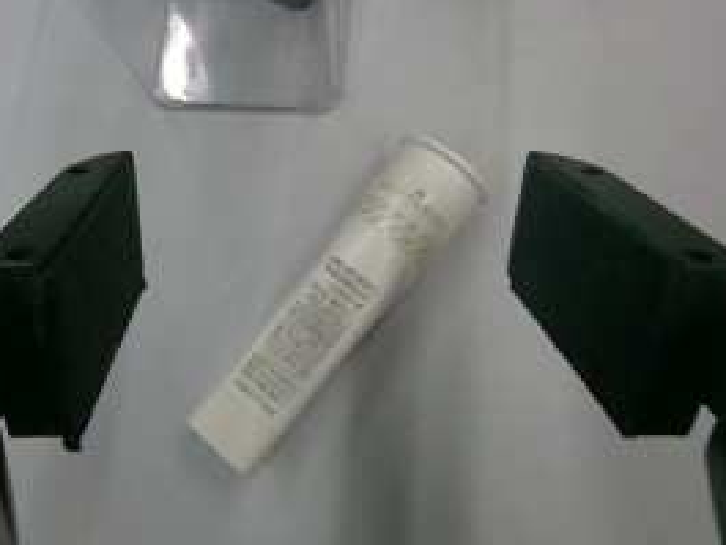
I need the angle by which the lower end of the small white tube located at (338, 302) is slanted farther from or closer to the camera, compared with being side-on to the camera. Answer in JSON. {"direction": "closer", "degrees": 2}
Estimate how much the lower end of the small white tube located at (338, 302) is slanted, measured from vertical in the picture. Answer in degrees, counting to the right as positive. -39
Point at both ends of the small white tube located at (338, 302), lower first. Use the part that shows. (216, 453) and (456, 154)
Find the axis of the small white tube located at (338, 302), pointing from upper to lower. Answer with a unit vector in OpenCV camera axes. [-0.62, 0.78, -0.10]
